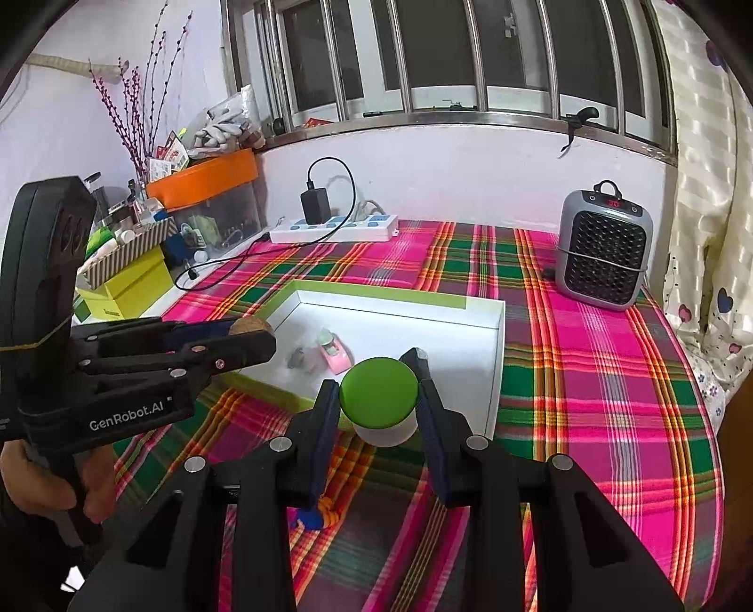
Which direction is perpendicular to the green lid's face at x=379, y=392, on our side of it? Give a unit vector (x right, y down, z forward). (-0.17, -0.65, -0.74)
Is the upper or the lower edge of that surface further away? Upper
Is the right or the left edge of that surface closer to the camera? Right
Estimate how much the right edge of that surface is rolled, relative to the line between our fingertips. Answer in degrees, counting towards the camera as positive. 11
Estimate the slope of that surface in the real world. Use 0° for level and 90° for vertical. 14°
